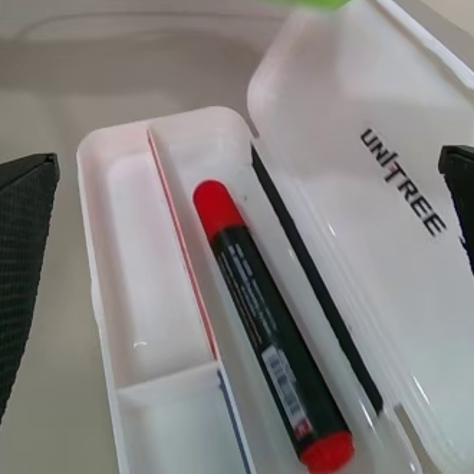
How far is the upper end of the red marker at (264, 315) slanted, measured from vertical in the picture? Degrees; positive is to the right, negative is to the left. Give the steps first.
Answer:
Ends: upper (204, 181); lower (333, 471)
Result: -24
